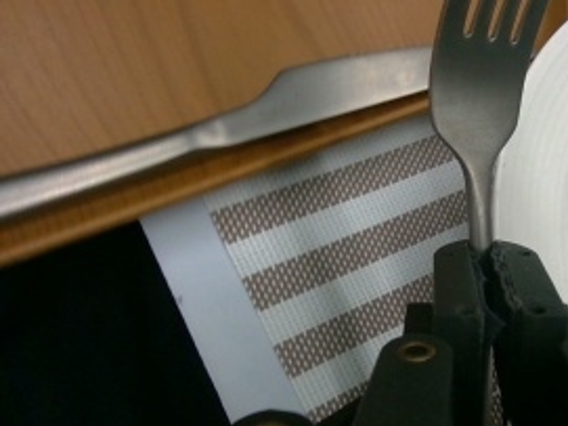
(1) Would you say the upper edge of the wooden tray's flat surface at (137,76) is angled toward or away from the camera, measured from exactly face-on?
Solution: Away from the camera
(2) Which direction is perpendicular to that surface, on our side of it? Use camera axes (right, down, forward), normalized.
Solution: x=-0.03, y=-0.24, z=-0.97
